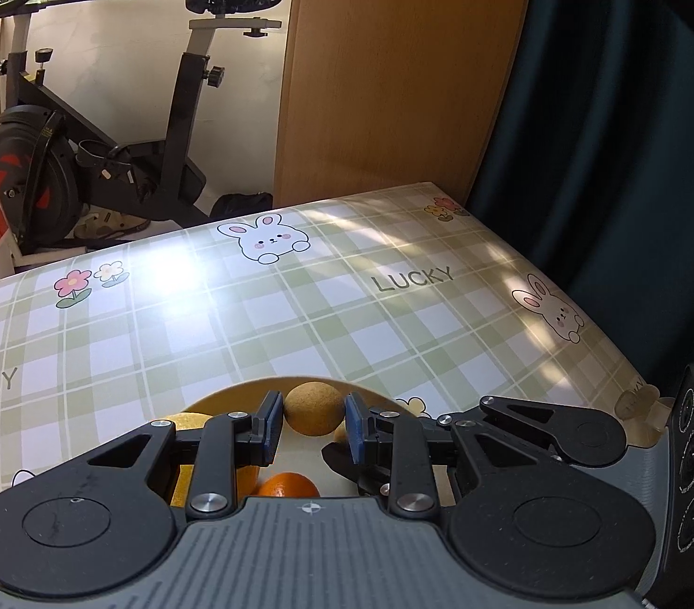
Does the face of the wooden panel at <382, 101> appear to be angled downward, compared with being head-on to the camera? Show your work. Normal (right, down, forward): [0.04, 0.73, -0.69]
Result: Yep
